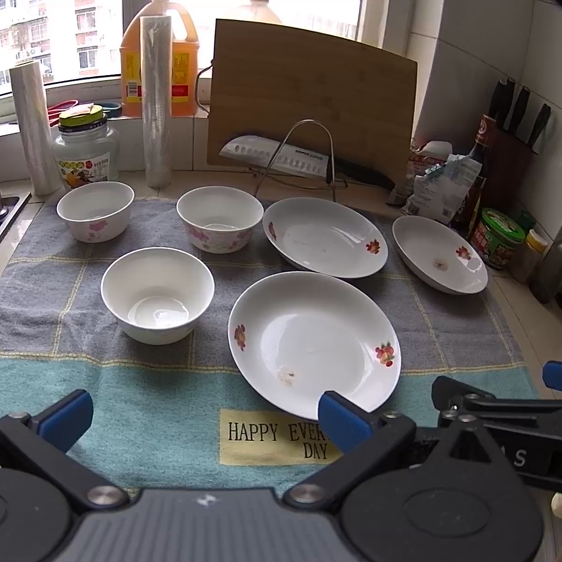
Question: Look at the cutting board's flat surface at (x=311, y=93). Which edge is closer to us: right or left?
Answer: left

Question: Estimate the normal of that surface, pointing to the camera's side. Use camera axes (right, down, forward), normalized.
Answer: x=0.19, y=0.42, z=-0.89

